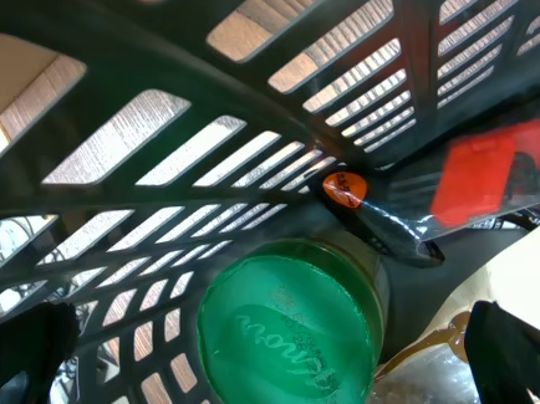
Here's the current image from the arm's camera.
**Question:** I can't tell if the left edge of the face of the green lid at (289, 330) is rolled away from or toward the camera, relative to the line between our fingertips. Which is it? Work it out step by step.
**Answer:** Normal (right, down, forward): (-0.33, 0.11, -0.94)
Line between the fingertips: (1.00, 0.01, 0.01)
Result: away from the camera

